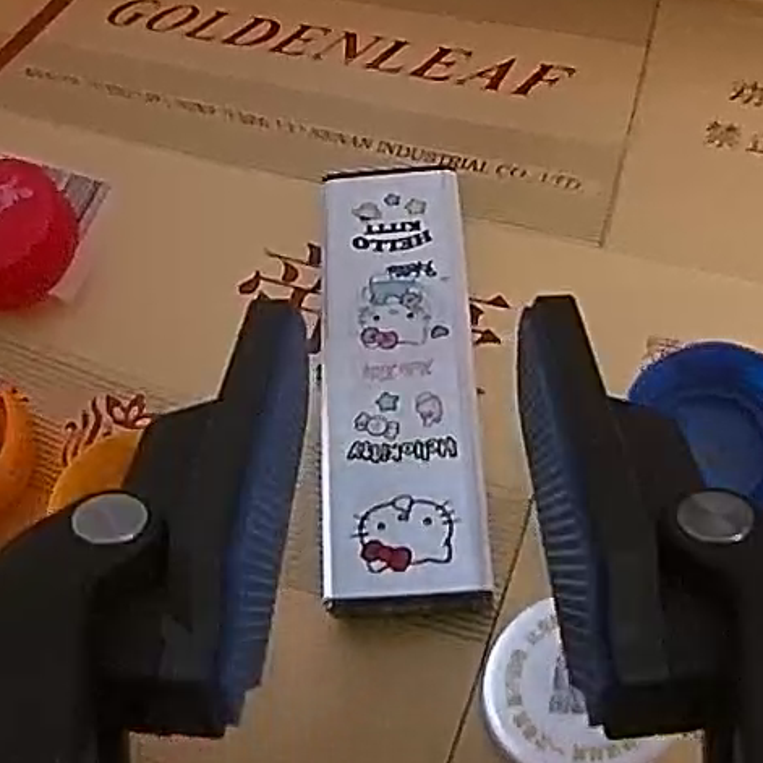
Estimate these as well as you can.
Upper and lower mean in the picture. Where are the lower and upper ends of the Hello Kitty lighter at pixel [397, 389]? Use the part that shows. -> [403, 608] and [393, 169]
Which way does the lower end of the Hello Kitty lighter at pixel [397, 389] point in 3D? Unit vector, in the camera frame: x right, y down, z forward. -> [0.01, 0.92, -0.40]
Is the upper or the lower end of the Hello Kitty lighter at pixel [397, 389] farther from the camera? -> Upper.
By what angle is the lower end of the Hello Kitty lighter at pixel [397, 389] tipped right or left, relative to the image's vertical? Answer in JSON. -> {"direction": "right", "degrees": 1}
